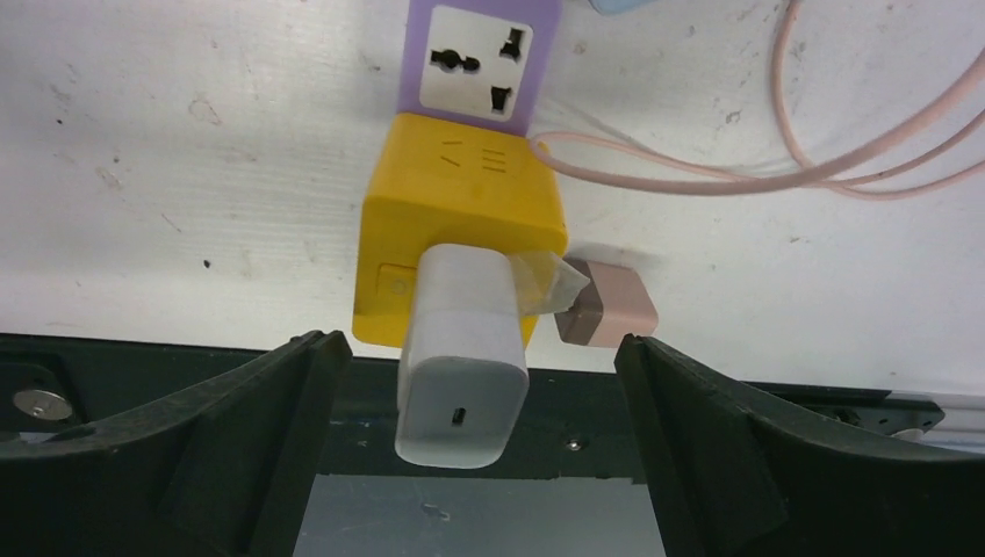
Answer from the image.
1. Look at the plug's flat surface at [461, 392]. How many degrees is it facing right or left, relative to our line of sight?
Right by 2°
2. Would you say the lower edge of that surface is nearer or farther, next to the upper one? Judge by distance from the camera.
Farther
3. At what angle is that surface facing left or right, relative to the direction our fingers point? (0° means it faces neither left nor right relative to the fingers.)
Right by 3°
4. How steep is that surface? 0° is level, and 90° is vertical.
3°
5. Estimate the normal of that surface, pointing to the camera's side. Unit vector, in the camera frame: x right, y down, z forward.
(0.07, 0.61, -0.79)
